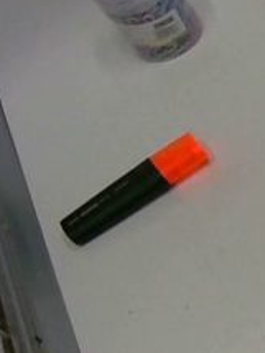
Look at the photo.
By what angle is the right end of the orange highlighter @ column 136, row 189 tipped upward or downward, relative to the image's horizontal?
Upward by 34°.

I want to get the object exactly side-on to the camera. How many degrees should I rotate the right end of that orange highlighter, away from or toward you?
Turn it away from me by 6°.

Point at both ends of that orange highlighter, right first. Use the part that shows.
column 201, row 144 and column 67, row 236

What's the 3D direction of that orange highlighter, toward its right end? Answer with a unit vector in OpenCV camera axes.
(0.78, -0.62, -0.10)

